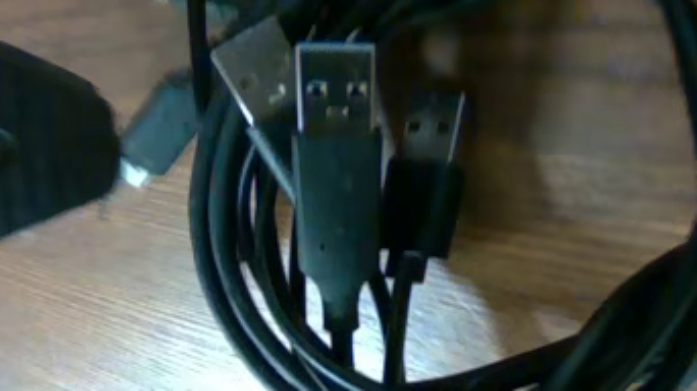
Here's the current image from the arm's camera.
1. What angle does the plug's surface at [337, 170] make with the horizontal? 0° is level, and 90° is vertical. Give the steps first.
Normal (right, down, forward): (-0.03, 0.19, -0.98)
Up: (-0.62, 0.19, -0.76)
Result: 37 degrees
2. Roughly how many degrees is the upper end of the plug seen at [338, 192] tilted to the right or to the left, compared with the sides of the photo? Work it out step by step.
Ends: upper [336, 43]; lower [340, 331]
Result: Left by 1 degree
